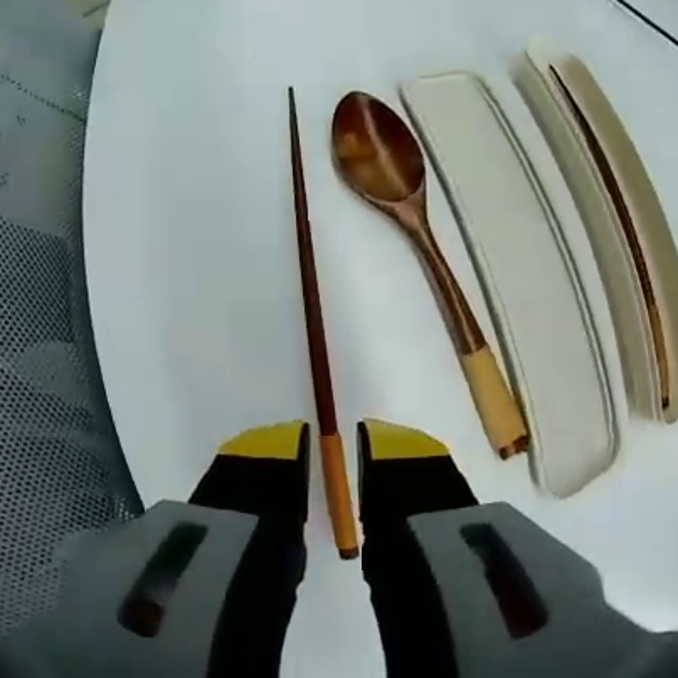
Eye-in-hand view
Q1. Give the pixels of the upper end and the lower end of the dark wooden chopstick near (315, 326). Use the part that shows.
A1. (289, 89) and (345, 559)

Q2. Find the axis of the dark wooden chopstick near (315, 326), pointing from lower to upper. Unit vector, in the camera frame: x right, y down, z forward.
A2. (-0.13, -0.99, 0.08)

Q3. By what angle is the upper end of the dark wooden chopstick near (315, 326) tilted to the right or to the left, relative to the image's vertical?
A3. 7° left

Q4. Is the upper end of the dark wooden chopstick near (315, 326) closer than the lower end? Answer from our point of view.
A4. no

